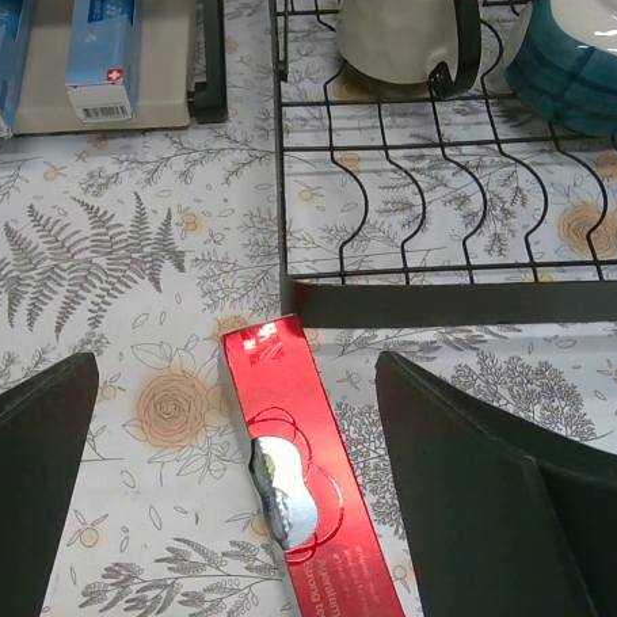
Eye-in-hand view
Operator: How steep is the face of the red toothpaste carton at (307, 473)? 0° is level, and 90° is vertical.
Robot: 1°
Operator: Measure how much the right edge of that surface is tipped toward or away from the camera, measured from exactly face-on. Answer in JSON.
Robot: {"direction": "away", "degrees": 4}
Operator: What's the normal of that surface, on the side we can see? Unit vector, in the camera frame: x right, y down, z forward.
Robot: x=0.06, y=-0.42, z=-0.91
